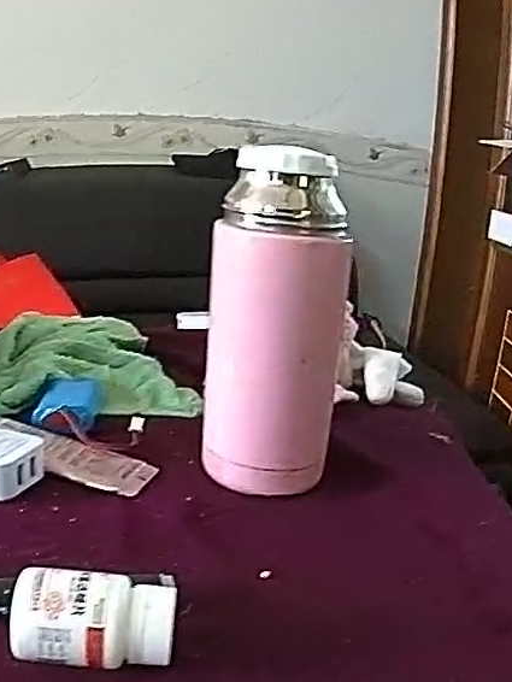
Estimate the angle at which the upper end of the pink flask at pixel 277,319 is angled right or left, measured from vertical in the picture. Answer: right by 6 deg
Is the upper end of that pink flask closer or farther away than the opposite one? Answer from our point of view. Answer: closer
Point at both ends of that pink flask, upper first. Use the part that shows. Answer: 293,146 and 255,494
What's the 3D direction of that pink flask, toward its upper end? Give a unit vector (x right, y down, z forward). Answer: [0.11, -0.97, -0.22]
